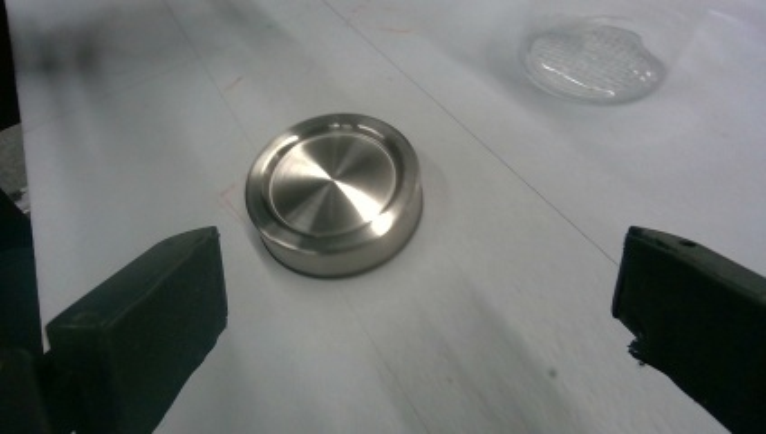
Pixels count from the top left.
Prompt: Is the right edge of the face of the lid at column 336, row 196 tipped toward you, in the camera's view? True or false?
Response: true

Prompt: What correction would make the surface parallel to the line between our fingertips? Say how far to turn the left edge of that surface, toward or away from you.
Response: turn it 6 degrees toward me

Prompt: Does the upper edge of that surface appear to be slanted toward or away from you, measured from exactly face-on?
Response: away

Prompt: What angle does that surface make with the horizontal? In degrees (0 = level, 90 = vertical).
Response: 1 degree

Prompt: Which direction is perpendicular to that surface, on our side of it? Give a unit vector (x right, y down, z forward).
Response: x=-0.09, y=-0.53, z=-0.84

